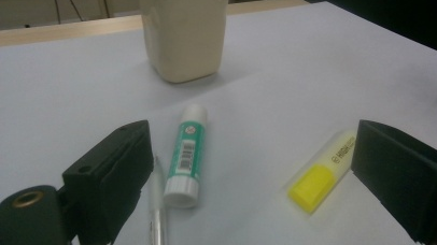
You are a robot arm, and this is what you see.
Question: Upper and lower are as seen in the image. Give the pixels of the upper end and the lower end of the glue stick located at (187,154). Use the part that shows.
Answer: (196,104) and (177,207)

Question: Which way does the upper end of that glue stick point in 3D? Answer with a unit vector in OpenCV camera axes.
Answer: (0.06, -0.73, 0.68)

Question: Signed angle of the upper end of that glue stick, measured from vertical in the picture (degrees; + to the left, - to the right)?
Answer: -10

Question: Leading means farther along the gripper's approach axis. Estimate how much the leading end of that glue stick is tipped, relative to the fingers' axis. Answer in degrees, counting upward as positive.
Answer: 28

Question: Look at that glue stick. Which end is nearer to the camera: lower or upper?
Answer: Lower.

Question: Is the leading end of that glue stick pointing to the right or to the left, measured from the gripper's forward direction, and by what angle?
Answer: Right by 2 degrees.

